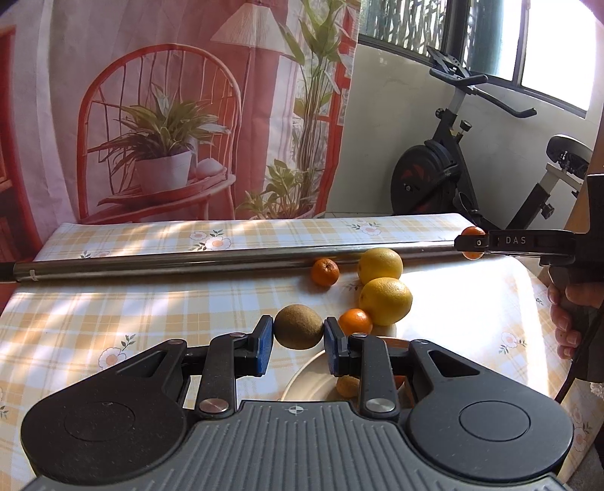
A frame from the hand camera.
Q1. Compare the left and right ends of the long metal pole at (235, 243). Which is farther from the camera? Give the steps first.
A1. Ends: right (470, 231); left (7, 263)
Axis, left to right (right, down, forward): [0.94, -0.06, 0.34]
Result: right

